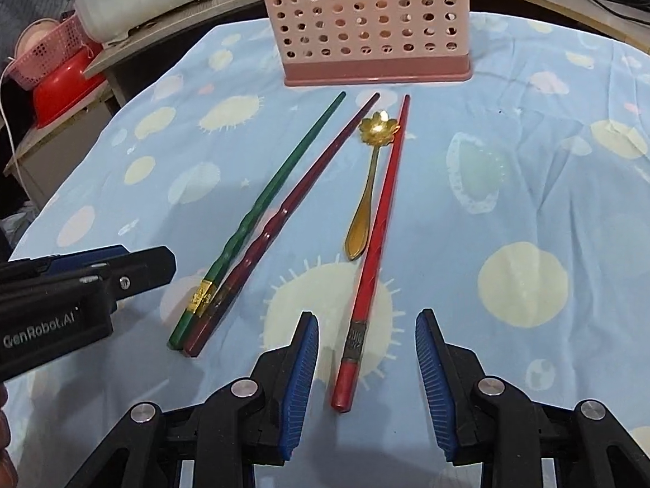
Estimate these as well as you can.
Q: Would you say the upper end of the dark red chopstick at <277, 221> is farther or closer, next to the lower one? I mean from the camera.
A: farther
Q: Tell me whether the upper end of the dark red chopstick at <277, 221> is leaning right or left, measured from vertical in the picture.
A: right
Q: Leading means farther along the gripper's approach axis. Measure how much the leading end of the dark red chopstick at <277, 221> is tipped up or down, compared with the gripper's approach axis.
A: up by 39°
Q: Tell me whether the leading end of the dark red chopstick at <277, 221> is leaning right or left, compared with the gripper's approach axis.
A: right
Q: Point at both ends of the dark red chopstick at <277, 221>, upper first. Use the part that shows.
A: <378, 93> and <187, 356>
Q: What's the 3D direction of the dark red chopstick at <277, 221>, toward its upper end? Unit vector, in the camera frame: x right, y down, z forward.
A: x=0.46, y=-0.75, z=0.48
